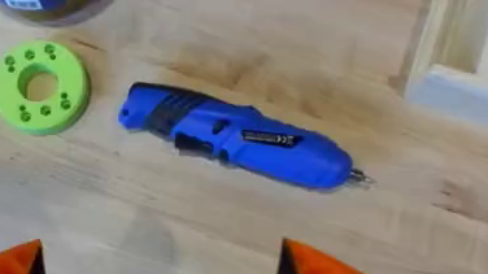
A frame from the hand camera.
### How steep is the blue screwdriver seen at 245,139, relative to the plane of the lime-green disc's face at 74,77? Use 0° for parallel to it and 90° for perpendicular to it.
4°.

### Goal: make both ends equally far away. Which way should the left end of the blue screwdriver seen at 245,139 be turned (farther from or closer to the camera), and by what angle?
Turn it closer to the camera by 3°.

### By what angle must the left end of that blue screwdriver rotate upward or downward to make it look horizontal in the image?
Turn it down by 20°.

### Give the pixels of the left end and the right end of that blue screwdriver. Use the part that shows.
125,96 and 372,184

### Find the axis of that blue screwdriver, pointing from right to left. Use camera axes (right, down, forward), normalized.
x=-0.94, y=-0.35, z=0.05

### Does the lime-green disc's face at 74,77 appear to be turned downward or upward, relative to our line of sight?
Up.

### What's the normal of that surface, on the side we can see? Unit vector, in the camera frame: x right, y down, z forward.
x=0.14, y=-0.33, z=-0.94

